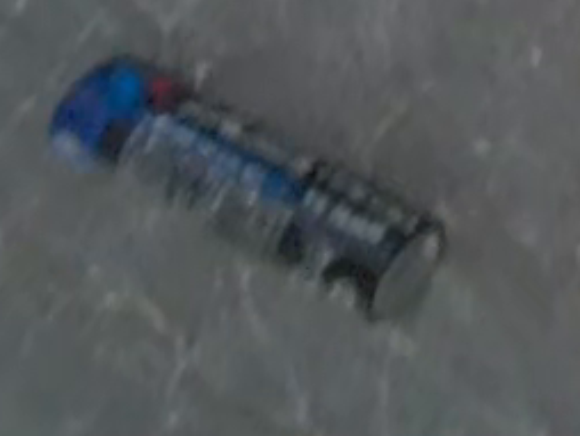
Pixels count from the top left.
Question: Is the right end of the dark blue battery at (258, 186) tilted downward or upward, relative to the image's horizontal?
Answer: Down.

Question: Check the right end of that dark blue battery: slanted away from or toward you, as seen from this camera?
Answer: Toward.

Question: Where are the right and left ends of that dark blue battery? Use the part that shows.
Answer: (429, 283) and (75, 82)

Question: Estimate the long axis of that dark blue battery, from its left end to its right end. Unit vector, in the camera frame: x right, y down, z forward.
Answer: (0.72, 0.48, -0.50)

